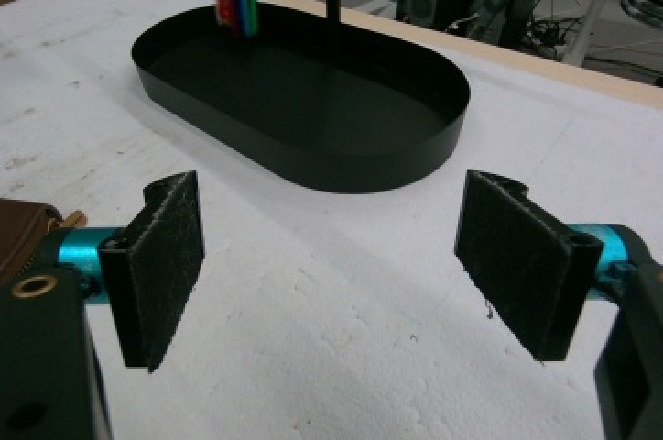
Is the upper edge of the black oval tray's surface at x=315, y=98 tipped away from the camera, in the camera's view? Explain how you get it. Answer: Normal (right, down, forward): (-0.02, -0.66, -0.75)
Result: yes
